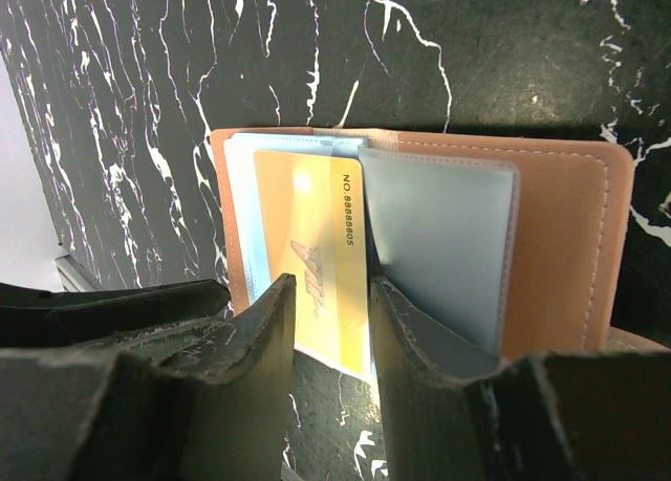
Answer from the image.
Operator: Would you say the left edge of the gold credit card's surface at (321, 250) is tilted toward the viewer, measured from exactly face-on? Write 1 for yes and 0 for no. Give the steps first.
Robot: Normal (right, down, forward): x=-0.63, y=0.33, z=-0.71
Result: 0
